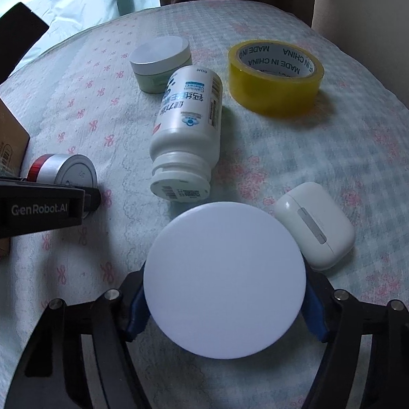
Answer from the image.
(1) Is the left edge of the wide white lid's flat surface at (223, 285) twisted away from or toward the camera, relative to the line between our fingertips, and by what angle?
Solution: 3° away from the camera
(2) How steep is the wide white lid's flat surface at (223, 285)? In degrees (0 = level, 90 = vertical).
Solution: 3°
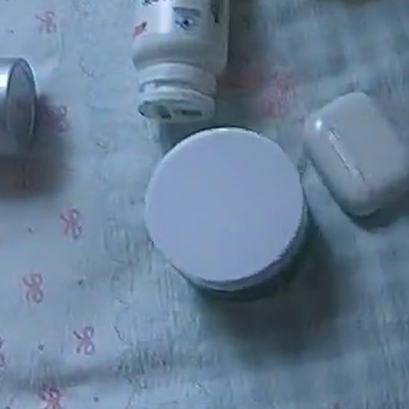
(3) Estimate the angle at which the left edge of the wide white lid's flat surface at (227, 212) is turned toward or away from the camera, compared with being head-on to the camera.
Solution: 8° away from the camera
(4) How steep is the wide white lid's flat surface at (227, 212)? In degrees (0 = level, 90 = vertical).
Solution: 3°
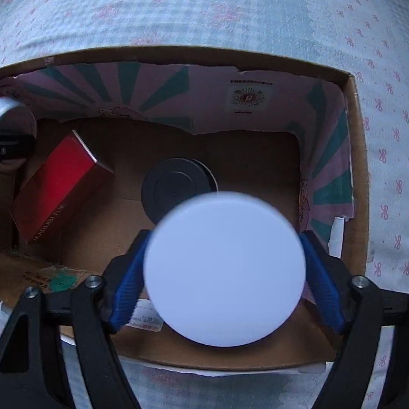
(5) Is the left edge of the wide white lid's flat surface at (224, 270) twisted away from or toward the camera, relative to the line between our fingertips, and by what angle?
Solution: 1° away from the camera
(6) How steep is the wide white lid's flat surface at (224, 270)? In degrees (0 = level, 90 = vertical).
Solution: 5°
